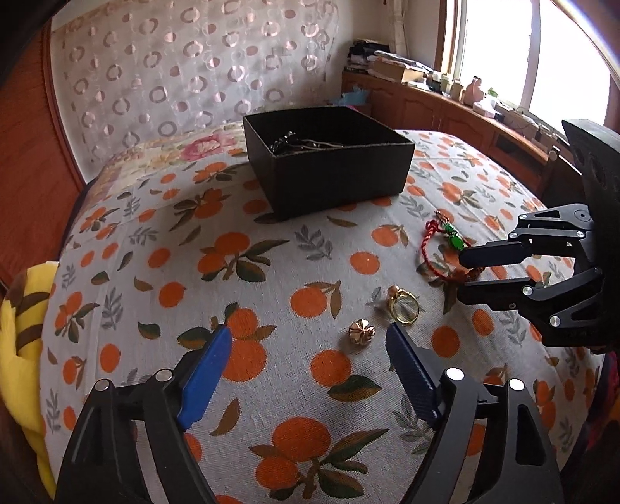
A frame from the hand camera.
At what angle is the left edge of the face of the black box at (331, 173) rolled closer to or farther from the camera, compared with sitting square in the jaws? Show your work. Normal (right, down, forward): x=0.38, y=0.71, z=-0.60
Line between the fingertips: x=1.00, y=0.01, z=0.01
Result: 22° closer
